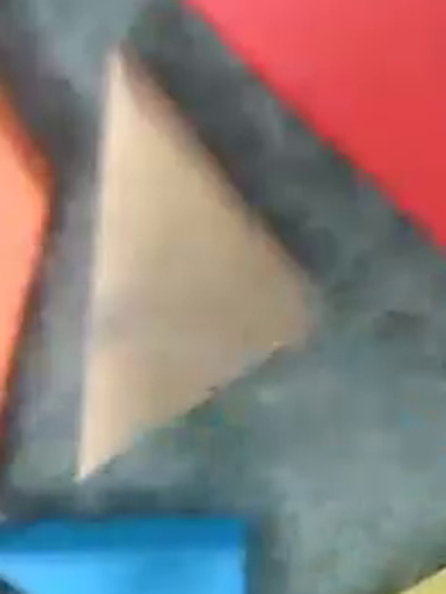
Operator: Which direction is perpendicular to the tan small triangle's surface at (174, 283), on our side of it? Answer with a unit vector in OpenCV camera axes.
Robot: [-0.03, 0.42, -0.91]
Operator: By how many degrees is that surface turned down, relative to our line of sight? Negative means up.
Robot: 24
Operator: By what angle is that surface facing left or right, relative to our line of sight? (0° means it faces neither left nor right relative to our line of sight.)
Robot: 4 deg left
